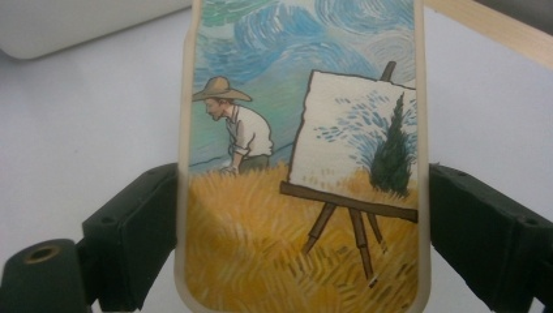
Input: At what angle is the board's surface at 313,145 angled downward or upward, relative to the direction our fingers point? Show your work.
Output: Normal (right, down, forward): x=0.01, y=-0.10, z=-0.99
Fingers: x=-0.01, y=-0.31, z=0.95
Result: 24 degrees upward
